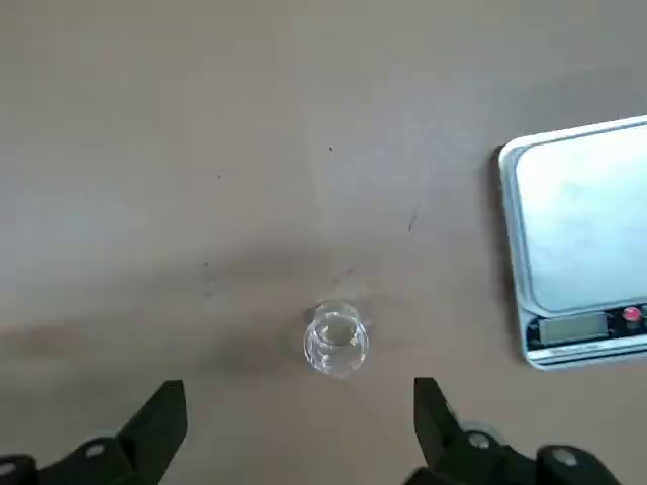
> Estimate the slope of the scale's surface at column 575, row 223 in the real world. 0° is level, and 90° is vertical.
2°
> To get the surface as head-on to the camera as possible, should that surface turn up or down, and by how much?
Turn it 5° up
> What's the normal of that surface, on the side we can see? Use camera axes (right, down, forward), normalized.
x=-0.06, y=0.12, z=-0.99
